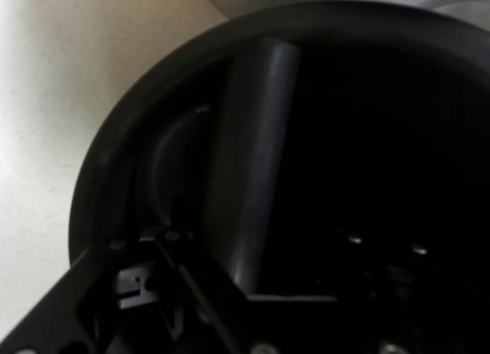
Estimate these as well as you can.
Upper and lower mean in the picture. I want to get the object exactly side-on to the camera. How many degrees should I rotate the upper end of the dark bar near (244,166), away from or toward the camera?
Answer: turn it 11° away from the camera
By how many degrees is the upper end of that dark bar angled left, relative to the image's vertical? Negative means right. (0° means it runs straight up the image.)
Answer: -7
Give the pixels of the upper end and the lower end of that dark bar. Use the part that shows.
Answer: (261,38) and (229,290)
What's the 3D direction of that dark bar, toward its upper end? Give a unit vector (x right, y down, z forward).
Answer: x=0.12, y=-0.97, z=-0.20
